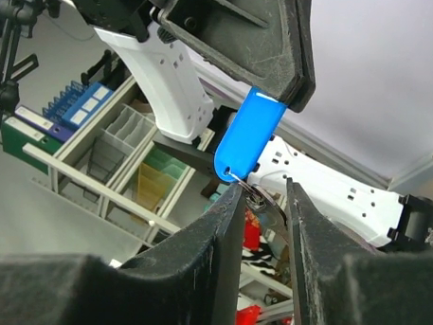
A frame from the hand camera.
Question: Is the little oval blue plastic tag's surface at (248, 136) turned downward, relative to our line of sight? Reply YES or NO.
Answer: NO

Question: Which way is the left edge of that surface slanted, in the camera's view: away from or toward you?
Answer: Away.

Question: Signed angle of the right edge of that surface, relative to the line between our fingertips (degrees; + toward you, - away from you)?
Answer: 28

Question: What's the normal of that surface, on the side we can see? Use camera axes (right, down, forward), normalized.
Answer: (-0.61, -0.31, -0.73)

